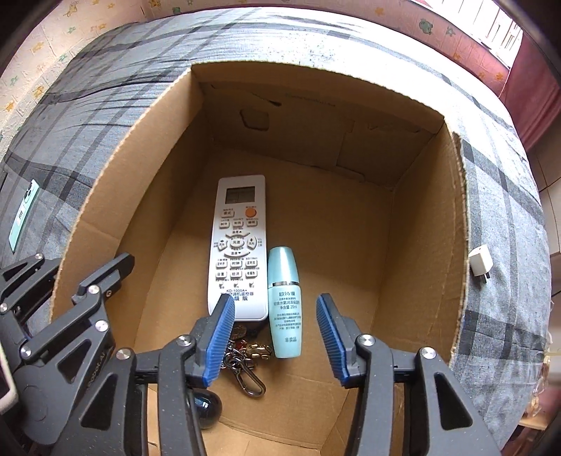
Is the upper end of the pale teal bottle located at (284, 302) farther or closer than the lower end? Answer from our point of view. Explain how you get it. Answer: Ends: upper (281, 246); lower (287, 357)
Axis, lower to upper (right, down, forward): x=-0.06, y=-0.88, z=0.47
Result: Farther.
